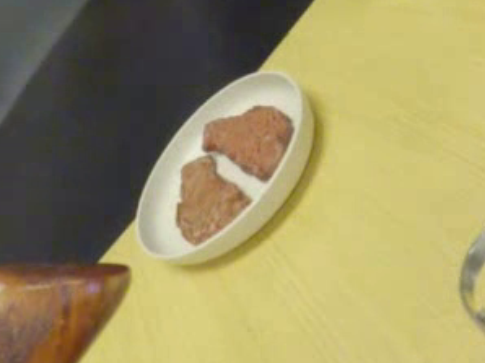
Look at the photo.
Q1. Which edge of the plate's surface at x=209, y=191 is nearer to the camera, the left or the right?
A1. Right.

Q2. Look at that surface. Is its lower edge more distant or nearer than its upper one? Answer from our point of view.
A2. Nearer.

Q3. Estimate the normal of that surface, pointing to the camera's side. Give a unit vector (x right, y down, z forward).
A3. [-0.69, -0.50, -0.52]

